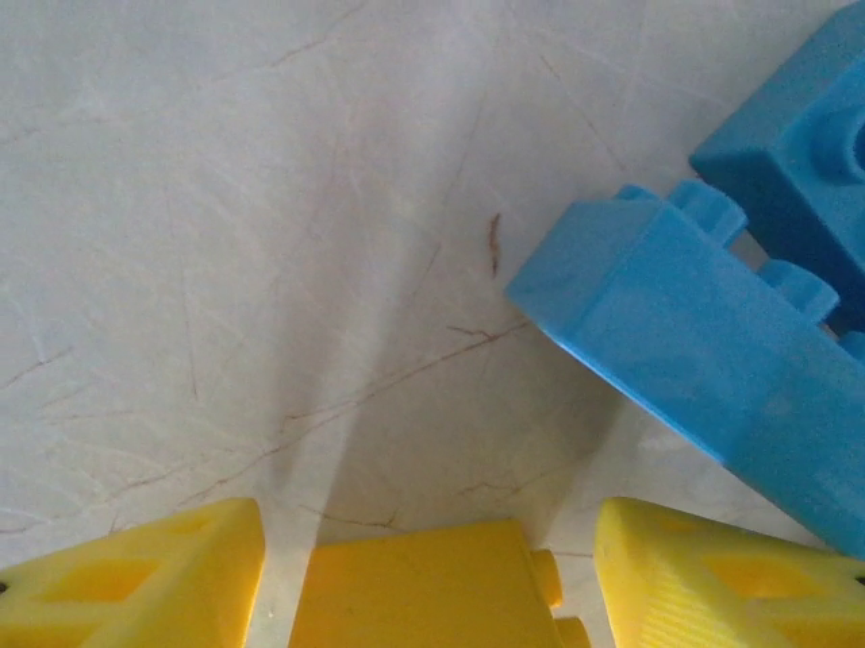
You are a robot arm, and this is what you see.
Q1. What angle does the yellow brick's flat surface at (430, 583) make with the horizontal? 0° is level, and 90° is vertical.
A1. 89°

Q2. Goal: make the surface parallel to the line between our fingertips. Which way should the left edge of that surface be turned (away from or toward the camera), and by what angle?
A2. Turn it toward the camera by 7°

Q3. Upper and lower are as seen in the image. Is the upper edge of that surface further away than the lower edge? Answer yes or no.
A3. Yes

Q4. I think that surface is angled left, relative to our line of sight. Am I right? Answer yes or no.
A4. Yes

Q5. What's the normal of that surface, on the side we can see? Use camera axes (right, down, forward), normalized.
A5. [-0.13, -0.97, -0.22]

